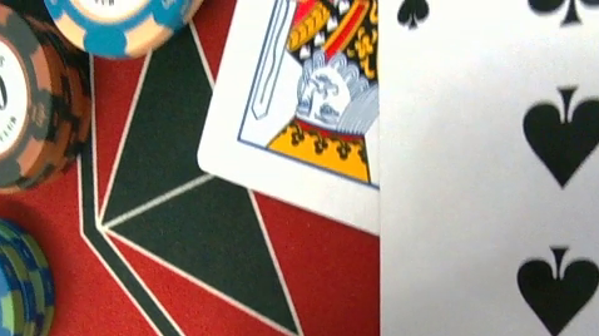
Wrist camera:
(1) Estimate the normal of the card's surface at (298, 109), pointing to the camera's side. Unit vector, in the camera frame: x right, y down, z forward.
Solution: (-0.41, -0.09, -0.91)
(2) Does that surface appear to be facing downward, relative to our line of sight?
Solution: Nope.
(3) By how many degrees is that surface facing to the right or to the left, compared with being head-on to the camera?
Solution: 25° left.
